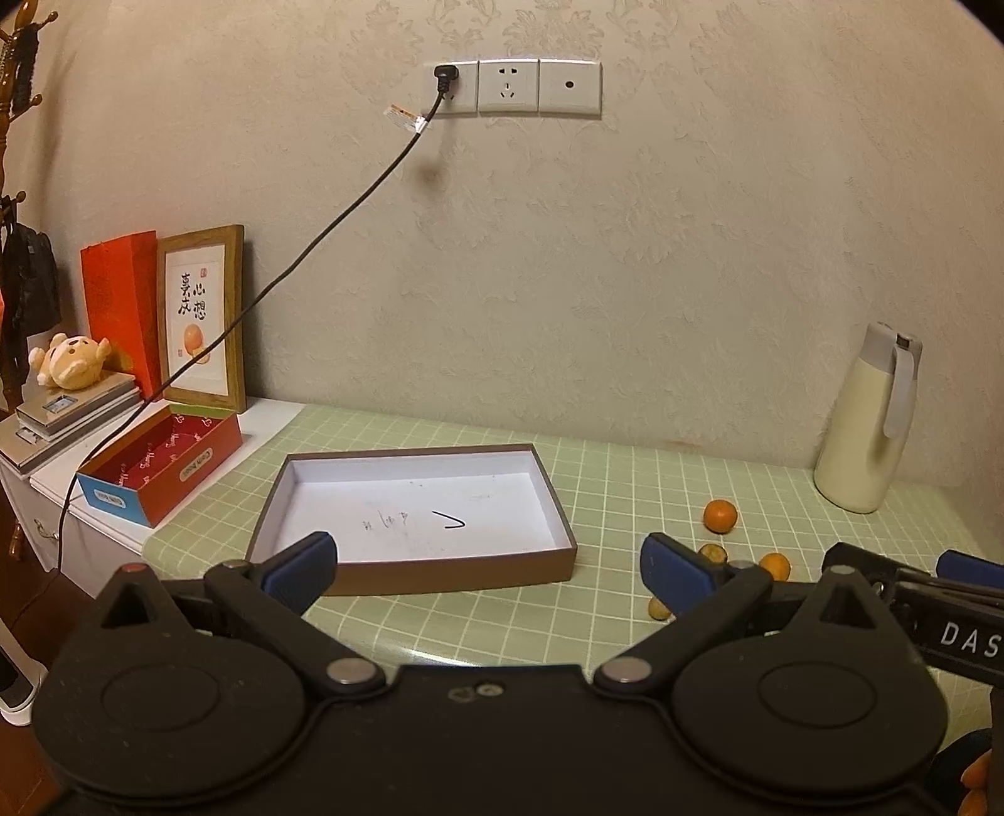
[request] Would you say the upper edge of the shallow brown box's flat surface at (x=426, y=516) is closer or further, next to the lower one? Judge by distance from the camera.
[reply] Further.
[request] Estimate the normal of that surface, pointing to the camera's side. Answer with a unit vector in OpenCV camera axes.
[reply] [0.04, -0.90, -0.43]
